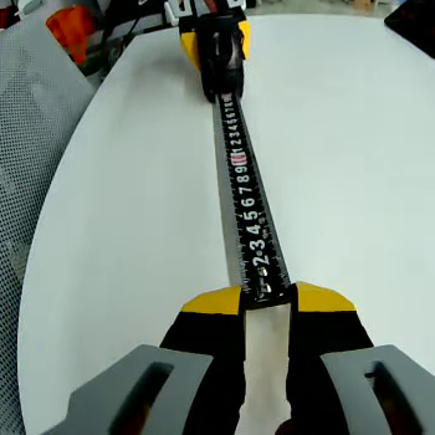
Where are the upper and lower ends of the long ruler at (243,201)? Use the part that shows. (223,94) and (267,306)
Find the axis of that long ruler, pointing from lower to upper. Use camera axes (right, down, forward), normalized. (-0.08, -0.78, 0.63)
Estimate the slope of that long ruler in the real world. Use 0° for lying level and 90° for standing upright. 6 degrees
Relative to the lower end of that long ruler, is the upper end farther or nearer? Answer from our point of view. farther
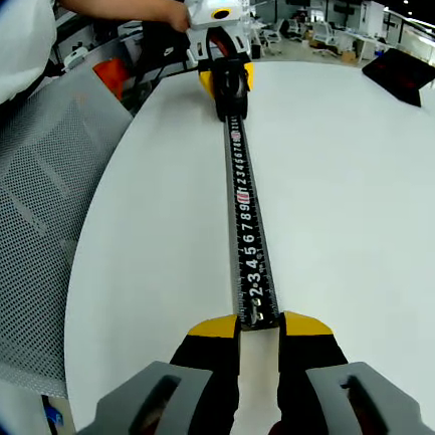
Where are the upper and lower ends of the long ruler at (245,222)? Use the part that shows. (233,115) and (260,329)
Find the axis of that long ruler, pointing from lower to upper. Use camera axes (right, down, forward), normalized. (-0.01, -0.78, 0.63)
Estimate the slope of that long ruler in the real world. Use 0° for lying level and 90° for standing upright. 3 degrees
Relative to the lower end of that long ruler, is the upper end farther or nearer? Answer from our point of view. farther
